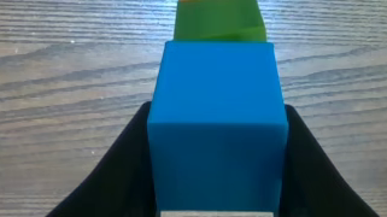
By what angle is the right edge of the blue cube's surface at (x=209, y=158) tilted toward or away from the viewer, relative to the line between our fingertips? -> 0 deg.
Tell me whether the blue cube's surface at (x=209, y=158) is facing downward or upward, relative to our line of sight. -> Downward.
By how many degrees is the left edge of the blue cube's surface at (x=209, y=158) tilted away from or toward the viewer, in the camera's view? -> 2 deg away from the viewer.
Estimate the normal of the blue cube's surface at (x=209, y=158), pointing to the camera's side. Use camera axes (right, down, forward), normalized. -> [-0.07, 0.58, -0.81]
